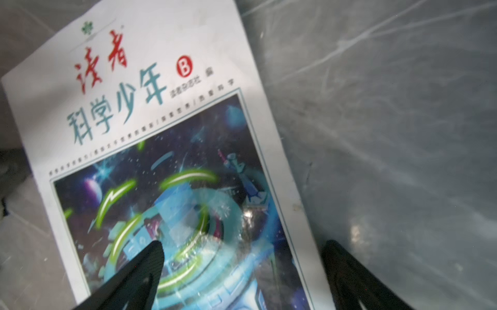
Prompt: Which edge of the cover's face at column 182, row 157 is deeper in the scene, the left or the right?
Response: Left

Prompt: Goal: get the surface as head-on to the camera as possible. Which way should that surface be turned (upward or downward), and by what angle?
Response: Turn it up by 7 degrees

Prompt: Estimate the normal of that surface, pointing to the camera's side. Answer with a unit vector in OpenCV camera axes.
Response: [-0.20, 0.10, -0.98]

